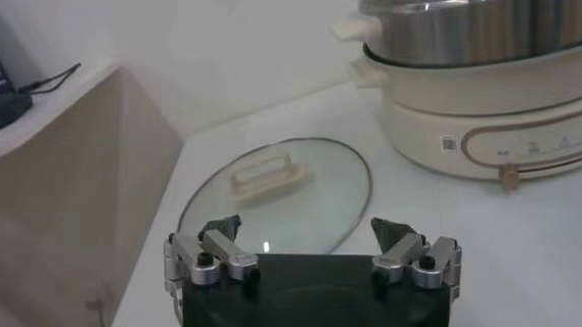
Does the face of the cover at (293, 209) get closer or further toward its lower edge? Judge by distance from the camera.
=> closer
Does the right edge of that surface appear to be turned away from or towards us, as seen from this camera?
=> towards
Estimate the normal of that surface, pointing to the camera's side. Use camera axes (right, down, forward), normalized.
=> [-0.30, -0.77, -0.57]
